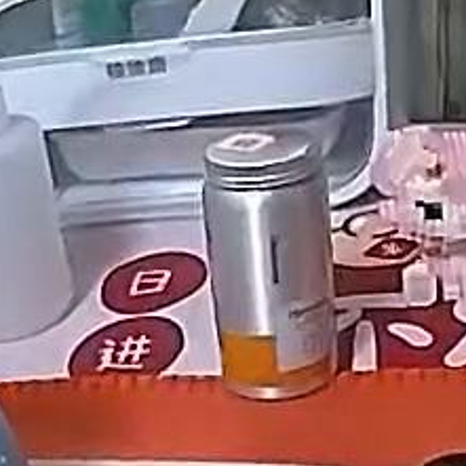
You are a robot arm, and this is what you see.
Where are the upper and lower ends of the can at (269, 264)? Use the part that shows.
(259, 129) and (282, 400)
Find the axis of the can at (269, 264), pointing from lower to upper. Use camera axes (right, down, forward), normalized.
[-0.11, -0.94, -0.33]
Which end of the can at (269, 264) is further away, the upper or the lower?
Lower.
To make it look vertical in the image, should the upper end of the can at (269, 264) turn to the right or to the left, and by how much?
Turn it right by 5°.
